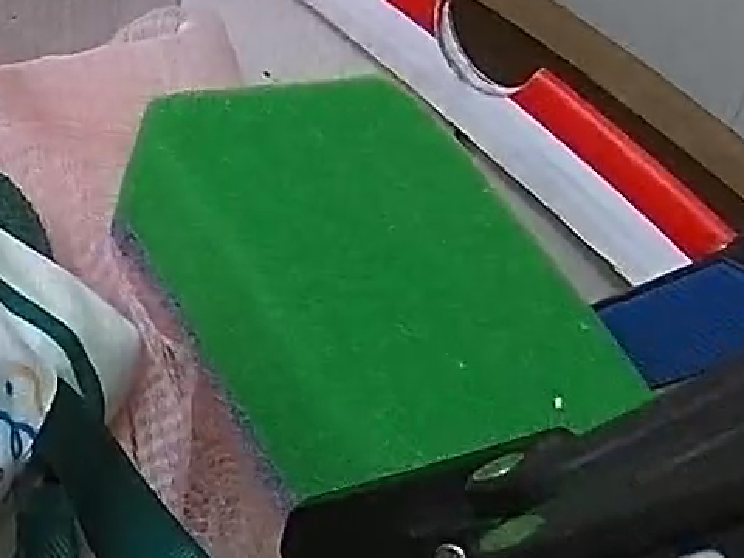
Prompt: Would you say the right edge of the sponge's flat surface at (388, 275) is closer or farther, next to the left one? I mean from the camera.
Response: farther

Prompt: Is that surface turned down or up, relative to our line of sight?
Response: up

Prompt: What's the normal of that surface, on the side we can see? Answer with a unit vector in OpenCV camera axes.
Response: (0.38, -0.64, -0.67)

